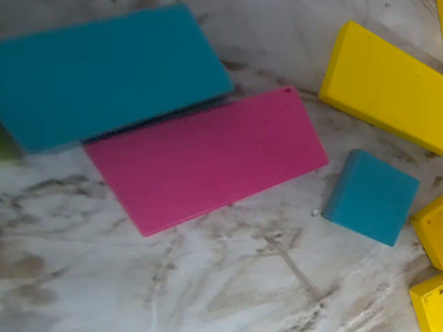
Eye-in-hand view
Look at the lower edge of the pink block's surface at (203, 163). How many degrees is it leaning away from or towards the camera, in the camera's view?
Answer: away by 1°
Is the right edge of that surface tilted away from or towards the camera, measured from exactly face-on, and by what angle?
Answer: away by 2°
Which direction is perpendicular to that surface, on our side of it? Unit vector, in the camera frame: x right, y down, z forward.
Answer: x=0.07, y=0.03, z=-1.00
